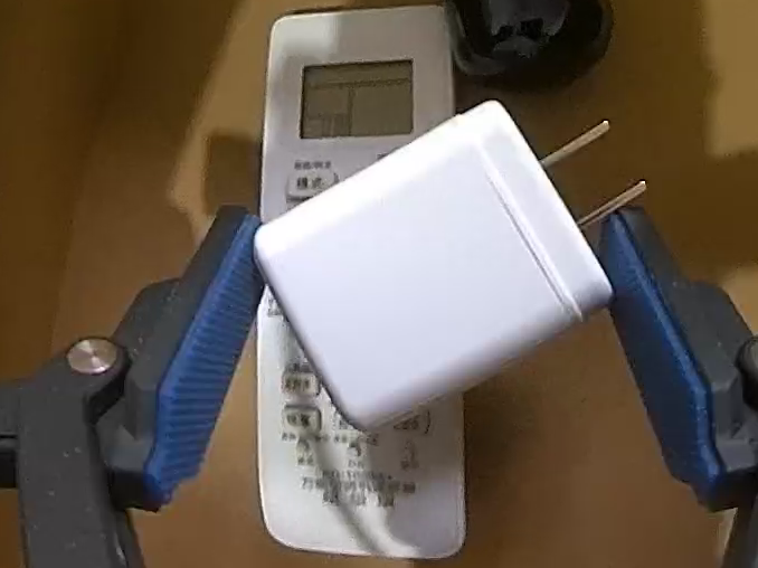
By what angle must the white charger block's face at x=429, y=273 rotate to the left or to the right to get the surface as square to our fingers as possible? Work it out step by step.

Normal (right, down, forward): (-0.17, 0.06, -0.98)
Fingers: (0.07, -0.57, 0.82)
Result: Turn it 7 degrees right.

